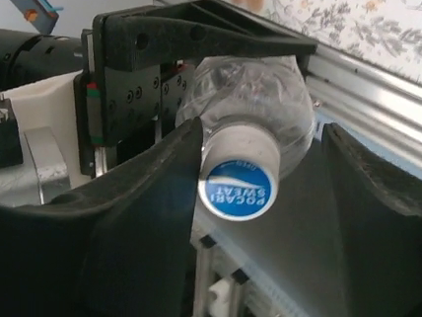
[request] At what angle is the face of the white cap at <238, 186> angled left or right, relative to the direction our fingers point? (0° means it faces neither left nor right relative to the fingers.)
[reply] left by 3°
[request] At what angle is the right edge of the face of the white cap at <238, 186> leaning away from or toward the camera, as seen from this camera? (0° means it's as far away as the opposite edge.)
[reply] toward the camera by 8°
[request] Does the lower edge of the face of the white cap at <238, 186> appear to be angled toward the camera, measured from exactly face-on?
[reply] no
